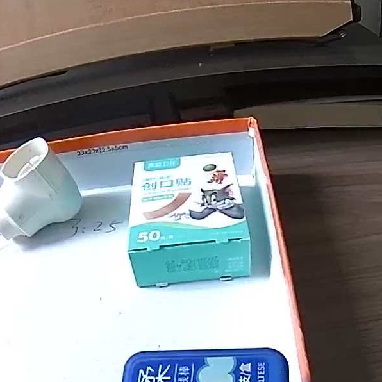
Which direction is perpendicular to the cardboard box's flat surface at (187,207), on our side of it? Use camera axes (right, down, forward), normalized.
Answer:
x=-0.11, y=-0.82, z=-0.56
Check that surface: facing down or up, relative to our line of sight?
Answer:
up
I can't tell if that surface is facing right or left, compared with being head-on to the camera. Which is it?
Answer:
left
